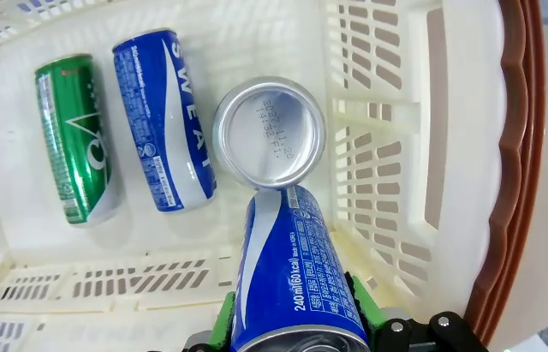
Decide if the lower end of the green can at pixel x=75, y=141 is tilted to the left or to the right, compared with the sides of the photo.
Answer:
Right
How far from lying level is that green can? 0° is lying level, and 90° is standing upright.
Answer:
1 degree
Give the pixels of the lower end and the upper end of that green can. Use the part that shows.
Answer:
x=95, y=224 and x=63, y=56
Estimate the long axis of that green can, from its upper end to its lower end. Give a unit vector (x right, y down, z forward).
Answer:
x=0.11, y=0.97, z=0.23
